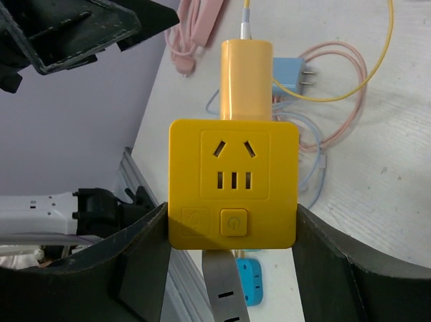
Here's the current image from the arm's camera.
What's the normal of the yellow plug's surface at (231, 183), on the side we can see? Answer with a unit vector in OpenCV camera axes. (-0.02, -0.05, -1.00)
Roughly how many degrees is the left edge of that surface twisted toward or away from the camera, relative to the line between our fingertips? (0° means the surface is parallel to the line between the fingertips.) 3 degrees toward the camera
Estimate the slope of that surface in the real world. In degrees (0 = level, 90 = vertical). 54 degrees
